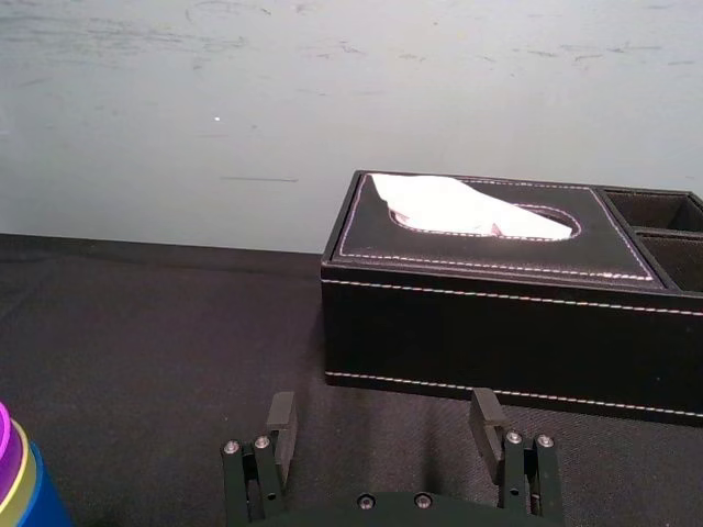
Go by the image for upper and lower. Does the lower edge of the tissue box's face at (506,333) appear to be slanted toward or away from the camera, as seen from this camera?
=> Away.
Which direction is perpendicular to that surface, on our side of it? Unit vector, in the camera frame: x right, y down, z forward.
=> x=-0.16, y=0.57, z=-0.81
